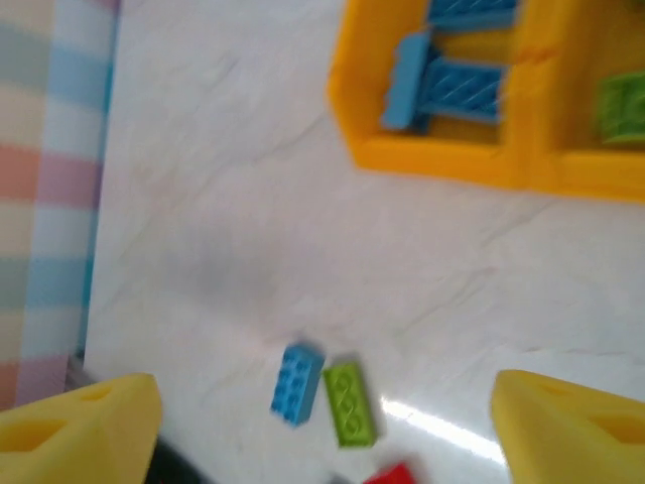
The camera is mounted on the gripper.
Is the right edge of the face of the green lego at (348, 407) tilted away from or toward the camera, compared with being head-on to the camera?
toward

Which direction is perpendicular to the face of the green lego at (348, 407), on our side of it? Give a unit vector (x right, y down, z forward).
x=-0.56, y=-0.08, z=-0.82

